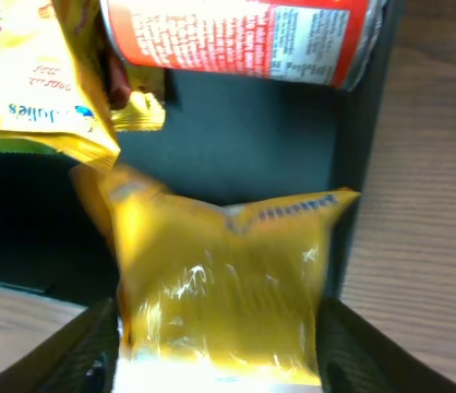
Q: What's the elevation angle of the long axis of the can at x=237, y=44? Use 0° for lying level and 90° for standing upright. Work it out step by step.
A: Ends: left x=103, y=39; right x=375, y=50
Axis, right to left (right, down, forward): [-0.98, -0.11, 0.13]
Up: [-0.15, 0.19, -0.97]
Result: 0 degrees
